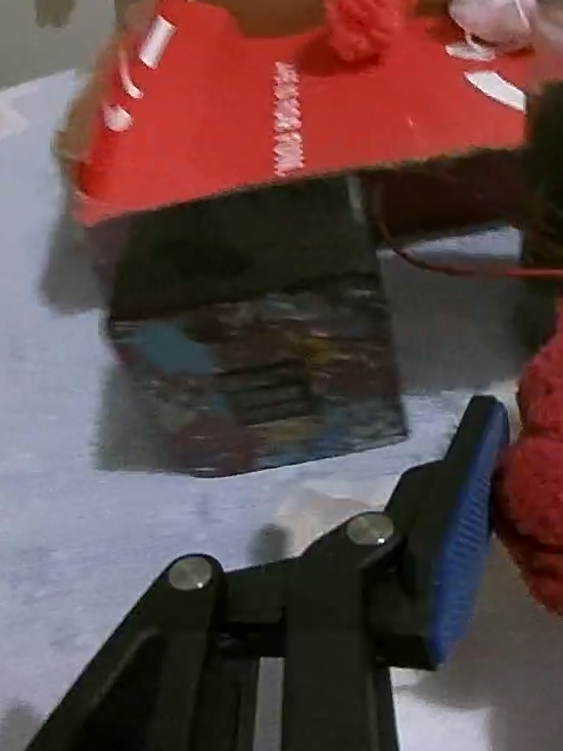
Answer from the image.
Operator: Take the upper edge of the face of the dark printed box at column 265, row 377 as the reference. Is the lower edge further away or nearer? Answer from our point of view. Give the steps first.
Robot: Normal (right, down, forward): (0.04, 0.75, -0.65)
Result: Further away
